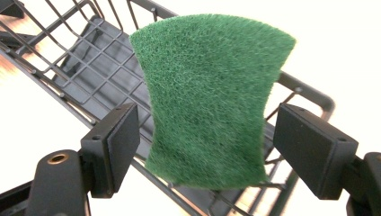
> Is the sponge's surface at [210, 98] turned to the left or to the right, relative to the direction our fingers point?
left
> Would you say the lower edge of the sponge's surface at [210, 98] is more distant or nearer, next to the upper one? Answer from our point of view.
more distant
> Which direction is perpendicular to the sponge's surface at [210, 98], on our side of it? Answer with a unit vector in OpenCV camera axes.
x=-0.14, y=0.26, z=-0.96
